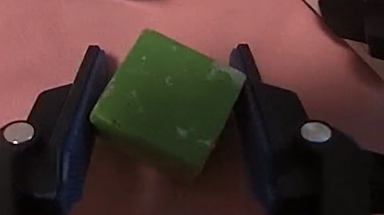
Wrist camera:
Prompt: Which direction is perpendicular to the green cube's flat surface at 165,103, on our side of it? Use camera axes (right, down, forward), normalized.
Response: (0.13, -0.23, -0.96)

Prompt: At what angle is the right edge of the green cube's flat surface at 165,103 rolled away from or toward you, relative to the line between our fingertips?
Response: 4 degrees away.

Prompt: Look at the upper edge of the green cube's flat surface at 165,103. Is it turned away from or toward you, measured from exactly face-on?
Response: Away.

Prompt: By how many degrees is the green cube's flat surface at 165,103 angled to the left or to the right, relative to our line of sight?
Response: 4 degrees right.

